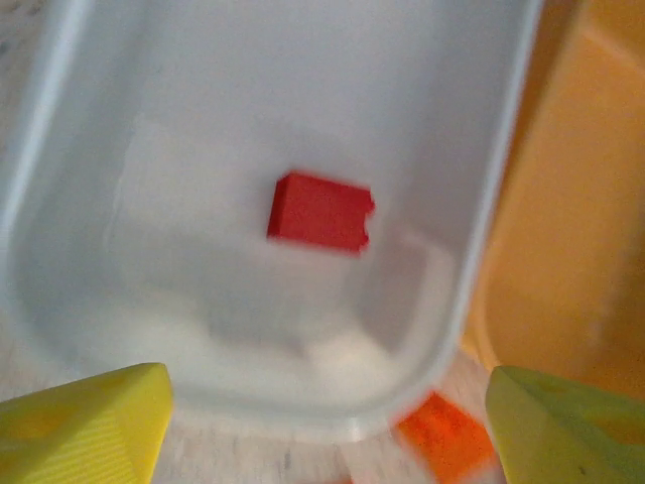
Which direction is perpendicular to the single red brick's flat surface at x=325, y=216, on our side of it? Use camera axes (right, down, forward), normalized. (0.30, 0.06, -0.95)
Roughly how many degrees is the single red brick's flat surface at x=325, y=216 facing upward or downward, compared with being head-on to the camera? 0 degrees
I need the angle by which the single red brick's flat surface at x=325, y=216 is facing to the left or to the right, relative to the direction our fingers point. right by 20 degrees
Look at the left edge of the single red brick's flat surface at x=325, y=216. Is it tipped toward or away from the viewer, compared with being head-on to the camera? toward
